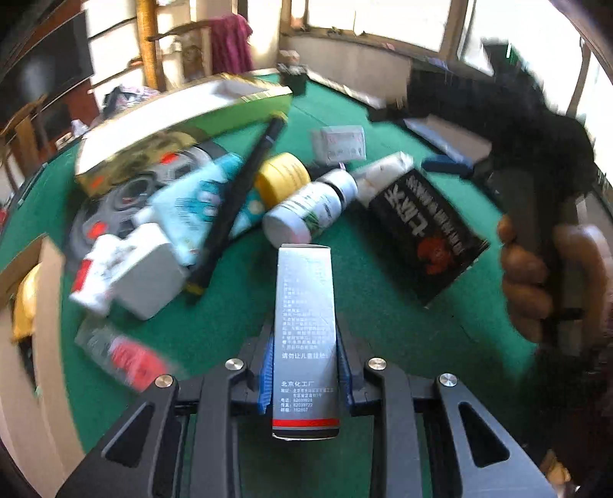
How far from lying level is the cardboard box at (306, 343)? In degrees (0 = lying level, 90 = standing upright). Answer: 2 deg
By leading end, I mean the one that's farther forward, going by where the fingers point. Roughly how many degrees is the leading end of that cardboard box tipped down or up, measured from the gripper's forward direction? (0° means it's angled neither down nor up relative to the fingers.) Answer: 42 deg up
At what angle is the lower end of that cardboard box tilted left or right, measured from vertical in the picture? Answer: 0 deg
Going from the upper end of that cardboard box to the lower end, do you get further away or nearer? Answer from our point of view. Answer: nearer
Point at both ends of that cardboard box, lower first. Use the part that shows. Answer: (306, 440) and (306, 244)
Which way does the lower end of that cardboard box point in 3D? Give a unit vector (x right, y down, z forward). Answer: (0.00, 0.82, -0.57)
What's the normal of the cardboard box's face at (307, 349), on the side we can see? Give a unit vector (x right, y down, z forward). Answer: (0.04, -0.56, -0.83)
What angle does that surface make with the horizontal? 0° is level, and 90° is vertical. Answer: 2 deg
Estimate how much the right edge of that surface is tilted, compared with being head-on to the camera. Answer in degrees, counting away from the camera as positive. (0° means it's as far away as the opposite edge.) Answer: 3
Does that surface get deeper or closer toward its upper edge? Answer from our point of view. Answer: deeper
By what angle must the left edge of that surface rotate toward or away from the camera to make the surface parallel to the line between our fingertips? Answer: turn it 1 deg away from the camera
